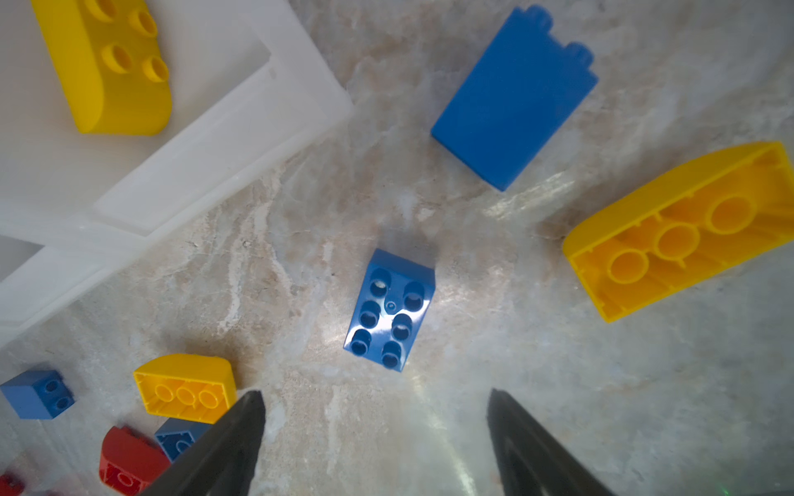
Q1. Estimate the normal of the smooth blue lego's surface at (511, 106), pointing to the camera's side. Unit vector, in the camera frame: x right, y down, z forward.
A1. [-0.12, 0.31, -0.94]

